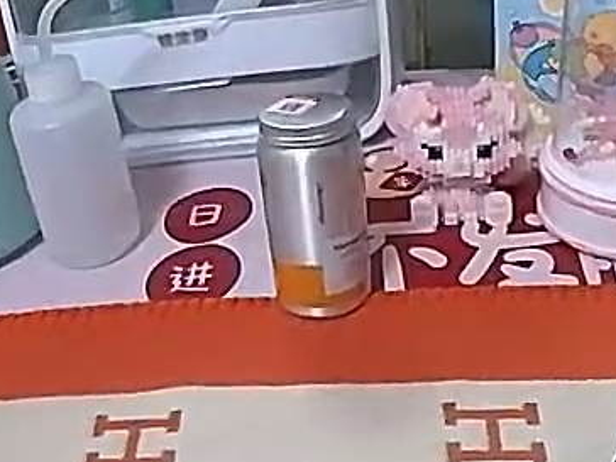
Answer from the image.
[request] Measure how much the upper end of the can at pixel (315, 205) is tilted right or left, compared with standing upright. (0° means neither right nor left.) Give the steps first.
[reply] Ends: upper (304, 94); lower (327, 316)
Axis, lower to upper (right, down, forward): x=-0.11, y=-0.90, z=-0.43
Up: x=-0.11, y=-0.83, z=-0.54
Result: 1 deg right.
